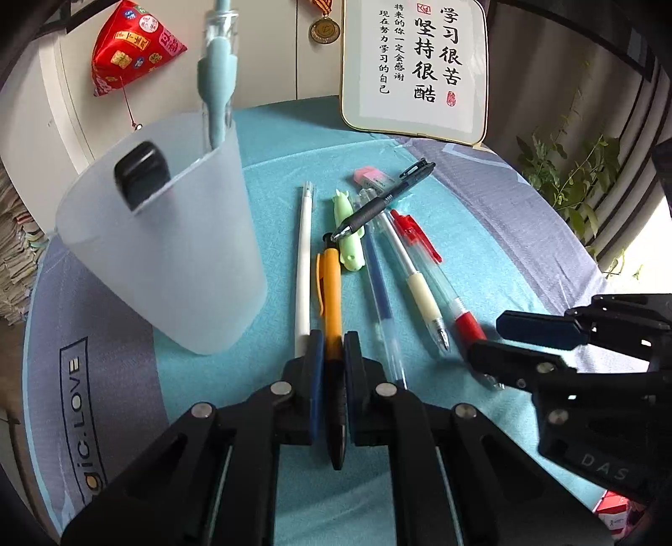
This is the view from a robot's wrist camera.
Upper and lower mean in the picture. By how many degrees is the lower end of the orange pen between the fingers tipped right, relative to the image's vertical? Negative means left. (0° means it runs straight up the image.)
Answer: 3
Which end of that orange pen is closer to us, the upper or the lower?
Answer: lower
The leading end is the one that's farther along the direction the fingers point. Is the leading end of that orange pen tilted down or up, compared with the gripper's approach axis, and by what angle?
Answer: 38 degrees up
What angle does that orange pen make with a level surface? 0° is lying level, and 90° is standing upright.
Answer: 4 degrees
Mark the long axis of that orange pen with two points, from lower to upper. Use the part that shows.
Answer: (338, 469) and (328, 233)
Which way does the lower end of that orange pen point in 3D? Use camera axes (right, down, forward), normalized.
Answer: (0.04, 0.79, -0.61)
